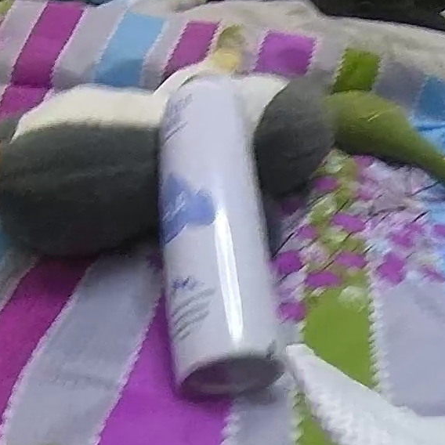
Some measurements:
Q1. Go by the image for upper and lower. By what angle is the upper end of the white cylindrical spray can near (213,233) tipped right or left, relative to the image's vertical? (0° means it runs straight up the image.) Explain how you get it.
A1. Ends: upper (205,73); lower (234,393)
Result: left by 5°

